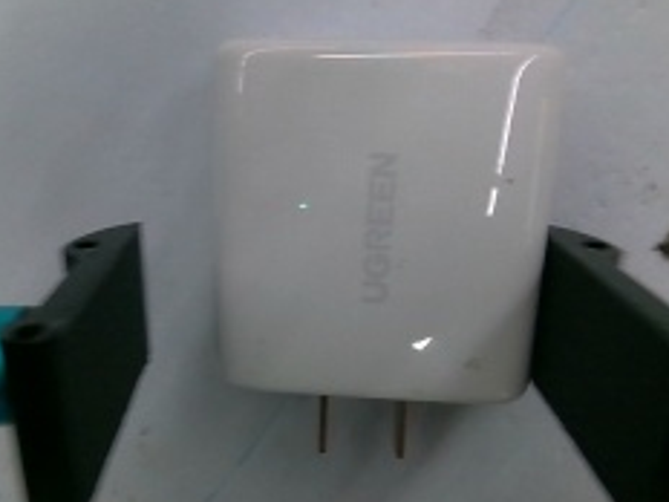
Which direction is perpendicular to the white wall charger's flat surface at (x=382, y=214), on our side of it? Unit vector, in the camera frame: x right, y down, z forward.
[0.00, 0.19, -0.98]

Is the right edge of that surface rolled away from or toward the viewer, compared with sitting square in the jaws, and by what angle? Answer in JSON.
{"direction": "toward", "degrees": 5}

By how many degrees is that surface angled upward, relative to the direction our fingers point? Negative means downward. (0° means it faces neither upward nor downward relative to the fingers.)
6

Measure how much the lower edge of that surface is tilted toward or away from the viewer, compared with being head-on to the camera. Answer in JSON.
{"direction": "away", "degrees": 8}

